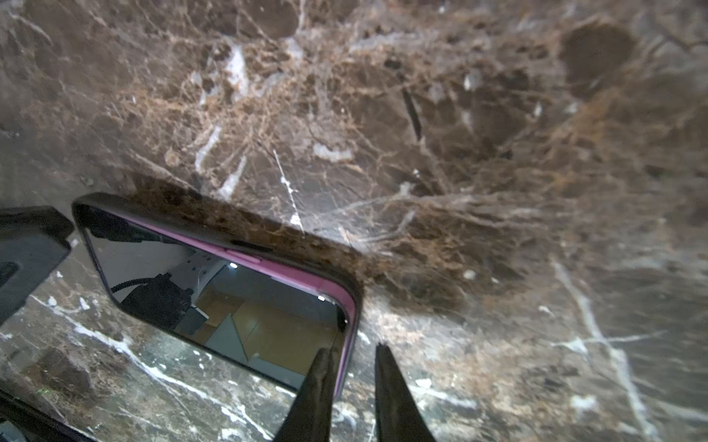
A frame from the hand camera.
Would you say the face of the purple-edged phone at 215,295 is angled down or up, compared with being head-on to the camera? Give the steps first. Normal (right, down, forward): x=-0.26, y=0.41, z=-0.87
Result: down
